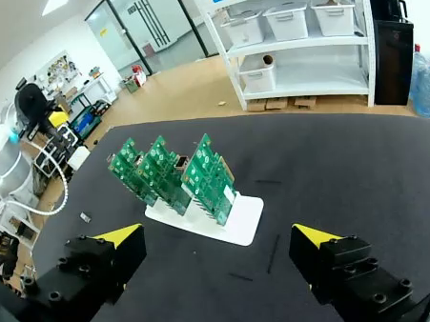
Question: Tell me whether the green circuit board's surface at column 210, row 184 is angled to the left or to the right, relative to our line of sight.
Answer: Right

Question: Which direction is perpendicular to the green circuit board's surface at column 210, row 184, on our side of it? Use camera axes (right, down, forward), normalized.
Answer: x=0.85, y=0.06, z=-0.53

